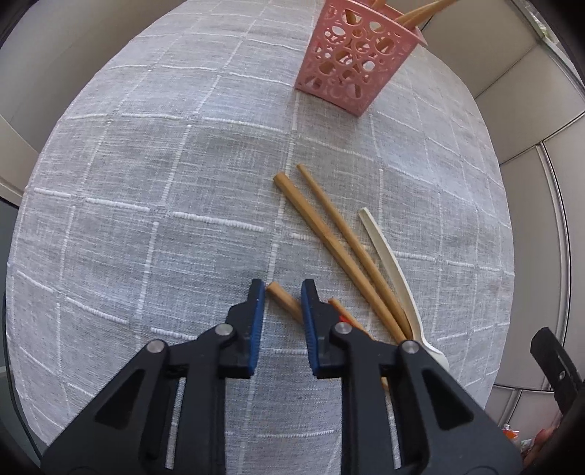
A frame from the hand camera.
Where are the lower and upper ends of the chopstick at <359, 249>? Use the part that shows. <412, 338> and <298, 164>
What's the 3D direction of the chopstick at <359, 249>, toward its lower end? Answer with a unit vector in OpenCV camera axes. x=0.58, y=0.82, z=-0.01
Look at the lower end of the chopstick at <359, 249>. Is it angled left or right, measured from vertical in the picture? Right.
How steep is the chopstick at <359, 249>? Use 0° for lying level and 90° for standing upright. 0 degrees.
